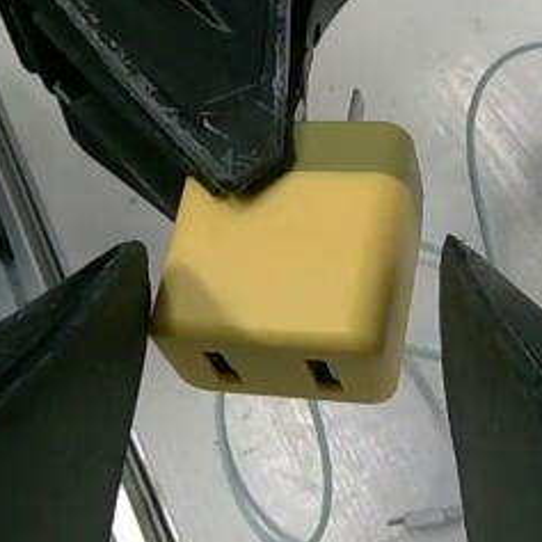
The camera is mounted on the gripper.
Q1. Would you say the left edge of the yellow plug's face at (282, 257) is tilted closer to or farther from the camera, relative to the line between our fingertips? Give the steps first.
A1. Normal (right, down, forward): (-0.22, -0.39, -0.89)
Line between the fingertips: (1.00, 0.01, -0.07)
Result: Farther

